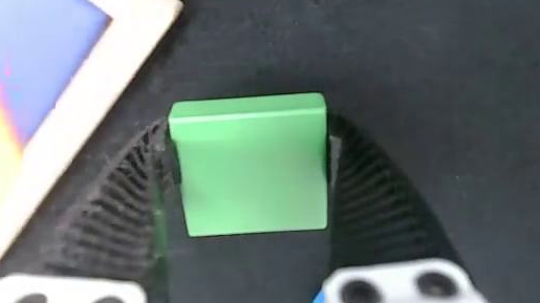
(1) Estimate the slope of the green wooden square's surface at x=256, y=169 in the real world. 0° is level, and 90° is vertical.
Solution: 3 degrees
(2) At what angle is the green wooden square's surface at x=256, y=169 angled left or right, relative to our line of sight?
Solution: 1 degree left
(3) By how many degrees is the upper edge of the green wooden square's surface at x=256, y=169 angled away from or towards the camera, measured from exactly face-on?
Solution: 38 degrees towards the camera
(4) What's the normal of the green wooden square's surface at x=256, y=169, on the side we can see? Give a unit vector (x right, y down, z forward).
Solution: x=0.01, y=0.58, z=-0.81
